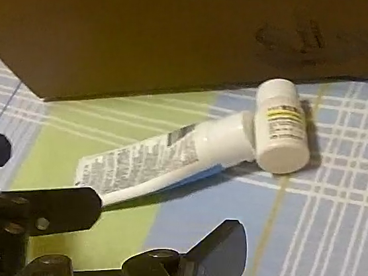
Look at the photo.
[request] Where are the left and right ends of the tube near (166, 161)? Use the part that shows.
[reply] (76, 190) and (257, 132)
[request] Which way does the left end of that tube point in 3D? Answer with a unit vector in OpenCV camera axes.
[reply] [-0.78, 0.26, 0.57]
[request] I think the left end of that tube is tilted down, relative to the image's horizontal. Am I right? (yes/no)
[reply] yes
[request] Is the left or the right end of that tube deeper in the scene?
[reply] the left end
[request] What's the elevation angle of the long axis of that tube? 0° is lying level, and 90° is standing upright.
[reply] 10 degrees
